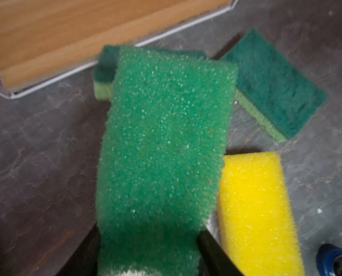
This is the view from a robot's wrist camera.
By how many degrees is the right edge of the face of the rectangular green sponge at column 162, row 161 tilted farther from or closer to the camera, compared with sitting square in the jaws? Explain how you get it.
Normal (right, down, forward): (0.16, -0.16, -0.97)
Line between the fingertips: (0.99, 0.00, 0.16)
Result: 0 deg.
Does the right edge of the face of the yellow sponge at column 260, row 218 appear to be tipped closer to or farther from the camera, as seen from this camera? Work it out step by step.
Normal (right, down, forward): (0.20, -0.19, -0.96)
Result: Farther.
